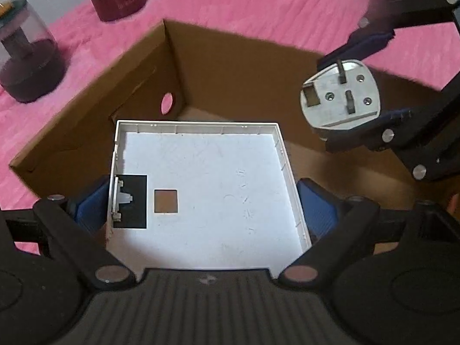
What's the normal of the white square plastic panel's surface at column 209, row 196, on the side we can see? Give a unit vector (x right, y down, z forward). x=0.13, y=-0.50, z=-0.86
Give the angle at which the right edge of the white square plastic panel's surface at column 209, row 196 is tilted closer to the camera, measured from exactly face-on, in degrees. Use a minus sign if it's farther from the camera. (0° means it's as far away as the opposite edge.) -5
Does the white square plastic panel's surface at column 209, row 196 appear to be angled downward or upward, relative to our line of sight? Up
